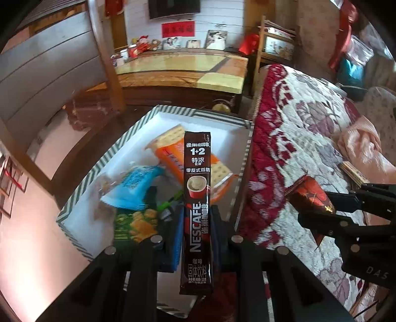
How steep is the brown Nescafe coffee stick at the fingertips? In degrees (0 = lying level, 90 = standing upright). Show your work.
Ends: upper (196, 131); lower (197, 294)
Axis, lower to upper (right, down, forward): x=-0.01, y=-0.85, z=0.53
Up: x=0.01, y=-0.65, z=-0.76
Result: 8°

